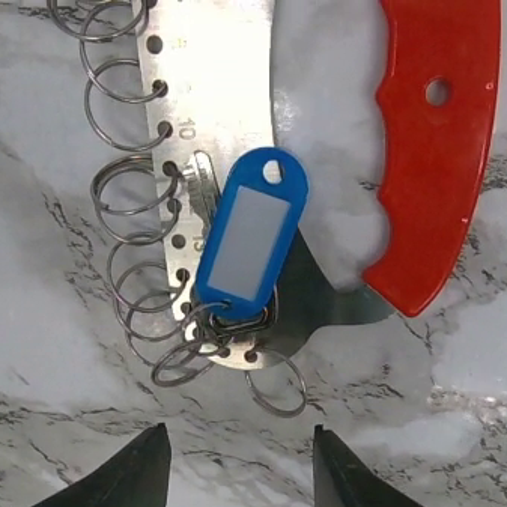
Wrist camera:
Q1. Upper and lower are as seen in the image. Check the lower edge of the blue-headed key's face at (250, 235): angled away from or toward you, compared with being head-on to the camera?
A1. away

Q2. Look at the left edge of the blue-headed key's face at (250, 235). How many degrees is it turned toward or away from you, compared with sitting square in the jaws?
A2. away by 1°

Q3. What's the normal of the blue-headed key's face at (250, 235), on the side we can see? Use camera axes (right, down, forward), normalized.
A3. x=-0.05, y=0.21, z=-0.98

